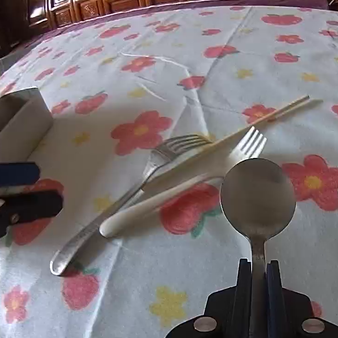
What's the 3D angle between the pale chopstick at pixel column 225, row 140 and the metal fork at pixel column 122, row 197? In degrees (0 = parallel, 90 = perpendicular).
15°.

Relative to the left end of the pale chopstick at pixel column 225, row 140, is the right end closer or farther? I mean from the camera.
Farther.

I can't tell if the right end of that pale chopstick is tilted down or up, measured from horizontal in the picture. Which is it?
Up.

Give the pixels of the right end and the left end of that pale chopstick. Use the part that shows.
column 310, row 97 and column 144, row 188

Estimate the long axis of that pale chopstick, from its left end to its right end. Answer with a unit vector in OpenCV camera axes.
(0.85, -0.50, 0.15)

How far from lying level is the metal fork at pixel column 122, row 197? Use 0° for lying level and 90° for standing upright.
3°.

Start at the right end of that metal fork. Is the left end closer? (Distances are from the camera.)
Yes.

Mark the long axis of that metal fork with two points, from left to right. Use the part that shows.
column 52, row 273 and column 199, row 127

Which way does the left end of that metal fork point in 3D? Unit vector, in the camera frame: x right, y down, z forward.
(-0.70, 0.64, -0.30)

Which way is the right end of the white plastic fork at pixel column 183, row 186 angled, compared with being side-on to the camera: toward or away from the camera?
Away.

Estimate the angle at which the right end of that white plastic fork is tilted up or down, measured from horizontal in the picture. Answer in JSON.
{"direction": "up", "degrees": 29}

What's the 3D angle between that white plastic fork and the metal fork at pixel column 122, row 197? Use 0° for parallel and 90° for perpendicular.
18°.

